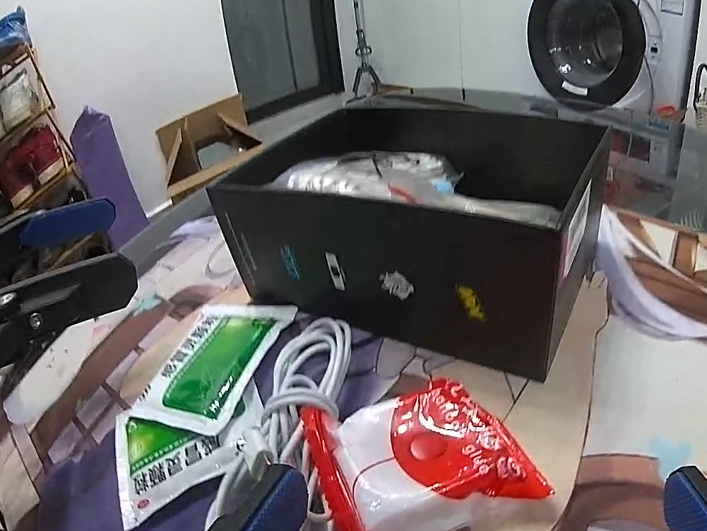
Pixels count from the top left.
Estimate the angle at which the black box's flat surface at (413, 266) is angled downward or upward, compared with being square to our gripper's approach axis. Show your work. Normal (right, down, forward): x=-0.56, y=0.56, z=-0.61
Fingers: x=0.30, y=-0.07, z=0.95
Result: down by 32 degrees
